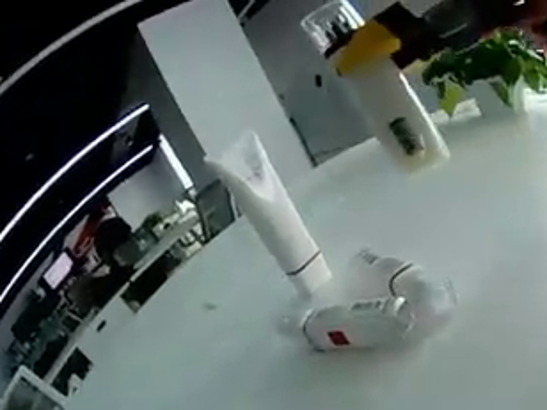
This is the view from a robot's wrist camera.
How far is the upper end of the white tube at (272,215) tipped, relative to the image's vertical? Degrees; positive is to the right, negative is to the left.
-32

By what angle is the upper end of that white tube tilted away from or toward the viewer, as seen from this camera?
Toward the viewer by 9°.

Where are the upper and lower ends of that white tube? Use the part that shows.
(228,142) and (319,289)

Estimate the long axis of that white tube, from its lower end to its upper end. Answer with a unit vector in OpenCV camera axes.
x=-0.53, y=-0.84, z=-0.12

